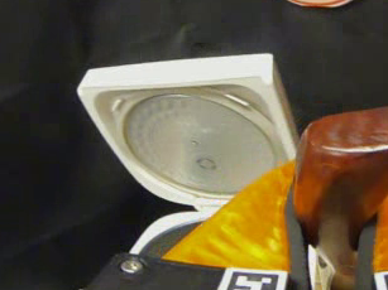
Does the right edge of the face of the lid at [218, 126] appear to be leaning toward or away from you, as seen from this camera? toward
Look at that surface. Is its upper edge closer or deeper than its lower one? closer
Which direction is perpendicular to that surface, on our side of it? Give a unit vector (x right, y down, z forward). x=-0.34, y=0.66, z=-0.67
